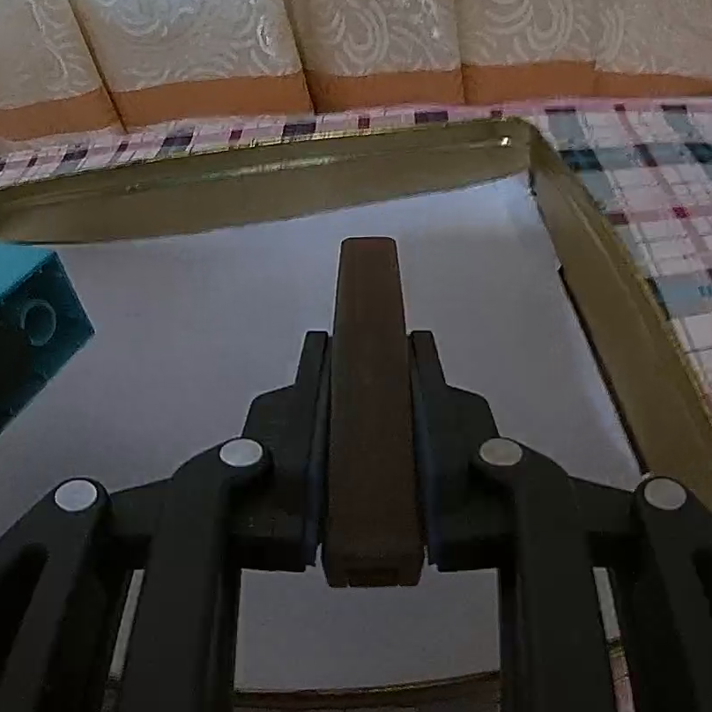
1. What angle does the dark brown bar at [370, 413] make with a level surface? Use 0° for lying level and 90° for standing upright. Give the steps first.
Ends: upper [367, 237]; lower [372, 586]
Axis, lower to upper (right, down, forward): [0.01, -0.70, 0.71]
Up: [-0.08, -0.60, -0.79]
Result: 8 degrees
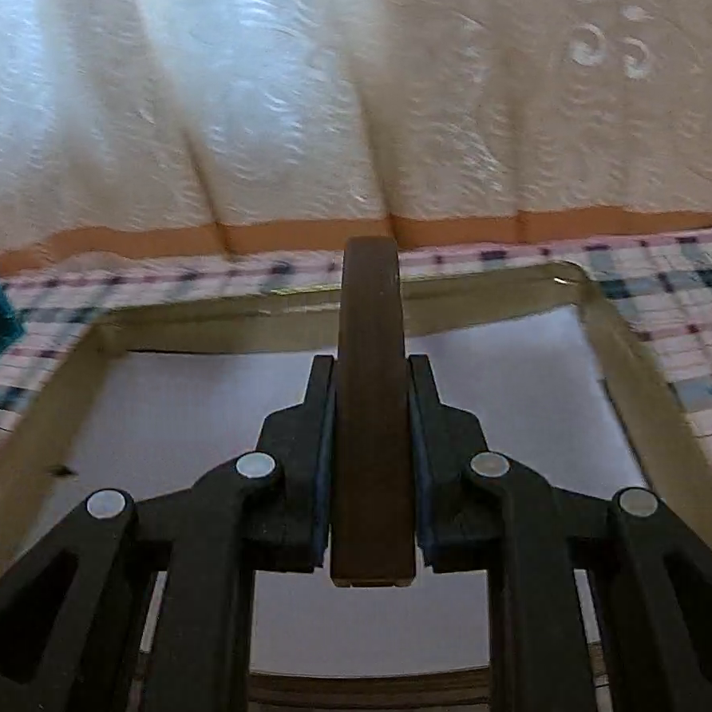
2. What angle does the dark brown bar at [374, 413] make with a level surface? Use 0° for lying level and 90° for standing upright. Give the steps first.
Ends: lower [376, 586]; upper [372, 237]
Axis, upper to lower (right, down, forward): [-0.02, 0.77, -0.63]
Up: [-0.11, -0.75, -0.65]
Result: 9 degrees
